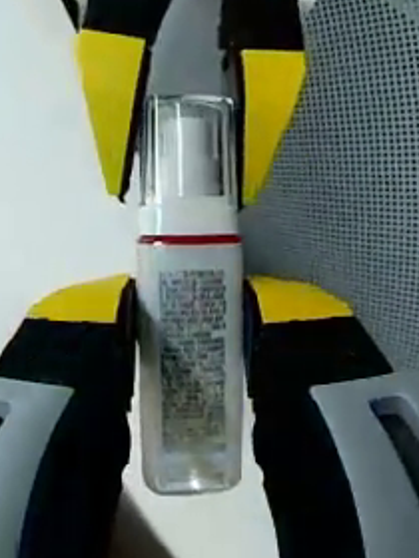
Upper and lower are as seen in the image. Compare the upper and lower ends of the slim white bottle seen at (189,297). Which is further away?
Lower
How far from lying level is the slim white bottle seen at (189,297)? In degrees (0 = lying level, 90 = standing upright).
24 degrees
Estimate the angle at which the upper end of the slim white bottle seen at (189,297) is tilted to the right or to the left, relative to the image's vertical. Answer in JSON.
{"direction": "left", "degrees": 1}
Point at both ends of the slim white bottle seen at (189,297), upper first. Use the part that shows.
(186,92) and (192,495)
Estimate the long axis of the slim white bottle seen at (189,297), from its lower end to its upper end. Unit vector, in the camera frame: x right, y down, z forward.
x=-0.02, y=-0.99, z=-0.13
